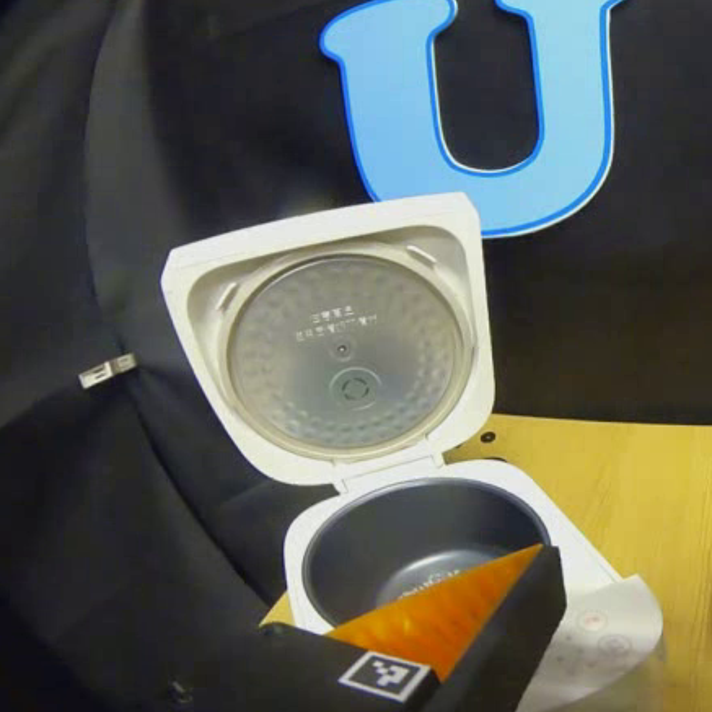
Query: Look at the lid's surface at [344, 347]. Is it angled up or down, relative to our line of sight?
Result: down
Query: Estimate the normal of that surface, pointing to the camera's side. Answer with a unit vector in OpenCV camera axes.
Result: [0.13, 0.49, -0.86]
